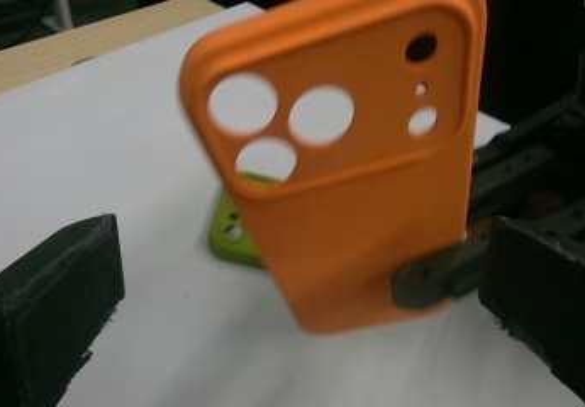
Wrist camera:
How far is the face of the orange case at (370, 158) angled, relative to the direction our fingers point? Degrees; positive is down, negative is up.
20
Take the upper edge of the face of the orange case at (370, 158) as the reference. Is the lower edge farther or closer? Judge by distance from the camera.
farther
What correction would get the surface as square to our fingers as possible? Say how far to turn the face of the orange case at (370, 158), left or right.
turn it left by 4 degrees
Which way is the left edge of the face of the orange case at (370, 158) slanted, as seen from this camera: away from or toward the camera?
toward
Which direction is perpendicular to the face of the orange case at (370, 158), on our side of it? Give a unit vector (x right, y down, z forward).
x=0.12, y=0.61, z=-0.78
